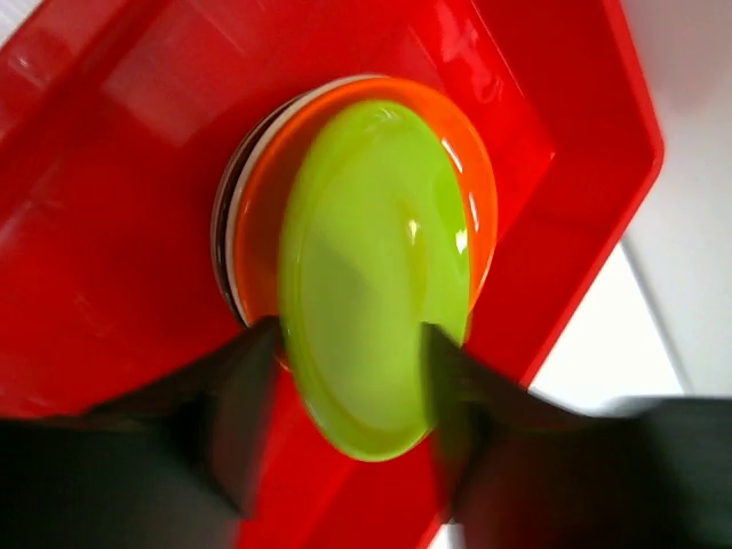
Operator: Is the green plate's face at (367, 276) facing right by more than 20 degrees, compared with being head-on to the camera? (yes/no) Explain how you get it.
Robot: Normal (right, down, forward): [0.63, 0.04, -0.78]
Result: yes
